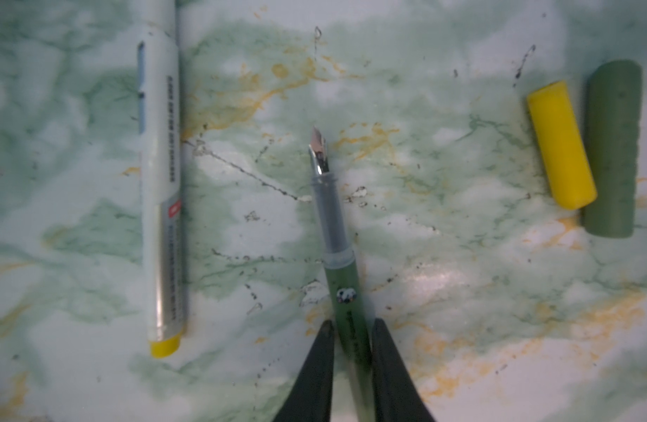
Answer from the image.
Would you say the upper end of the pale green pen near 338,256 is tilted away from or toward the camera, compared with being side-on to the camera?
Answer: Toward.
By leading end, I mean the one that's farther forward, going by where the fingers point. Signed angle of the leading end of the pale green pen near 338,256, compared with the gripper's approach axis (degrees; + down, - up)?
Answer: -68
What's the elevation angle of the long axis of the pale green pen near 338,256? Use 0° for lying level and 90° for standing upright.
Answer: 6 degrees.
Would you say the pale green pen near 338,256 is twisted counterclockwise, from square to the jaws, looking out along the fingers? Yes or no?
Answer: Yes.
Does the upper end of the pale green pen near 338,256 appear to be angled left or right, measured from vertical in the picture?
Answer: Left.
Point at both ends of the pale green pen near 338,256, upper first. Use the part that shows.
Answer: 313,127 and 370,420
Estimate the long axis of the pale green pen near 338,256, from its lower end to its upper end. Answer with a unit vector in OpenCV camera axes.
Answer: x=-0.20, y=-0.97, z=-0.11
